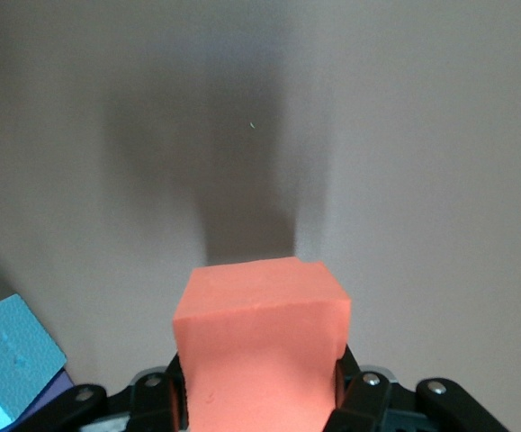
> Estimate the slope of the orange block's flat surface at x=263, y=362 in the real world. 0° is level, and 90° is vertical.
2°
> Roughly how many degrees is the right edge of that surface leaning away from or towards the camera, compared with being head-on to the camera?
Away by 2°
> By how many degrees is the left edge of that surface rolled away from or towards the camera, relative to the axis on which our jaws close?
Towards by 5°
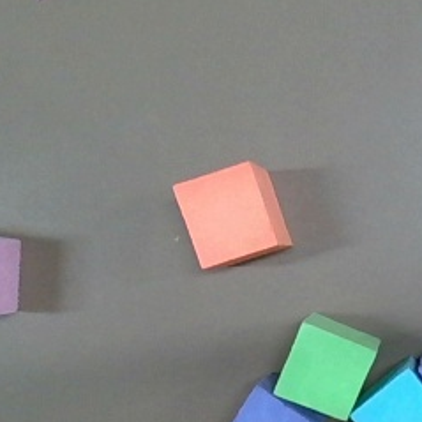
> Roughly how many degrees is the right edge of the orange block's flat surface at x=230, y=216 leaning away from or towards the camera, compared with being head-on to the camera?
Towards by 16°
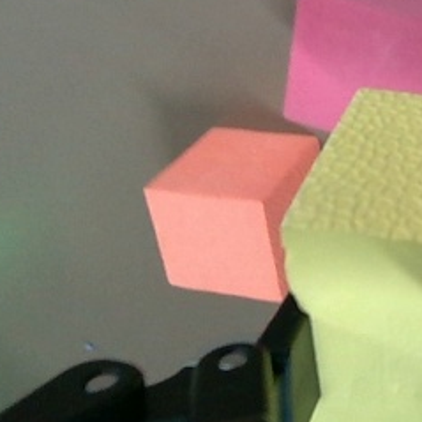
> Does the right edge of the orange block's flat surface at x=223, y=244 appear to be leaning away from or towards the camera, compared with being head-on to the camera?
Towards
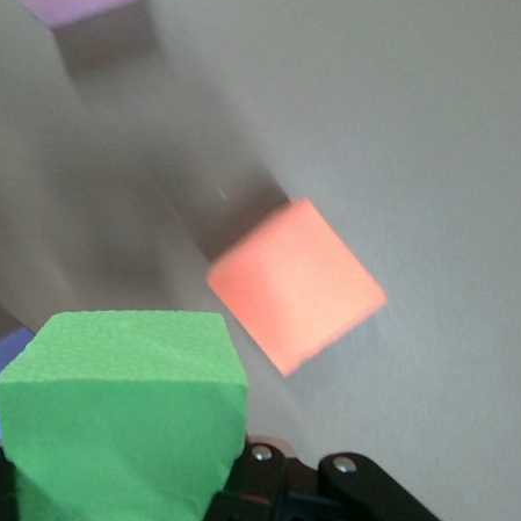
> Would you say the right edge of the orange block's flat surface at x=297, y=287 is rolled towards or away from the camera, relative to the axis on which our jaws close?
Towards
